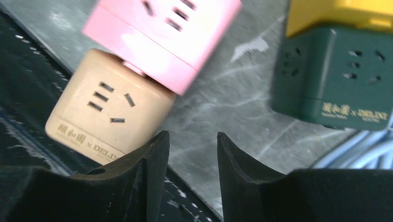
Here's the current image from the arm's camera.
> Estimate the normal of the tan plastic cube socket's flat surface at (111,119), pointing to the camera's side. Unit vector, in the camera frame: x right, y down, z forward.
[0.03, 0.18, -0.98]
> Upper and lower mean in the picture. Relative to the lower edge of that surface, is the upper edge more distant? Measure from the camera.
No
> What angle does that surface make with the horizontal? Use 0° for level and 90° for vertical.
3°
